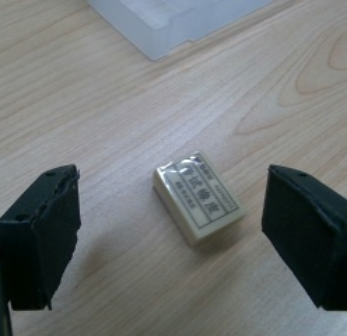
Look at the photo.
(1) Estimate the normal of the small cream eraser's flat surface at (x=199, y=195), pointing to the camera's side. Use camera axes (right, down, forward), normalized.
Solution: [0.13, -0.45, -0.88]
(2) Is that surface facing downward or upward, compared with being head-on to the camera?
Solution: up
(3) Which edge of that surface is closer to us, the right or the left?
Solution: left
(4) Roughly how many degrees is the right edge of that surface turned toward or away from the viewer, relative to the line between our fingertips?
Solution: 2 degrees away
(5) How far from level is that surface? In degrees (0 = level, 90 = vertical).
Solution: 3 degrees
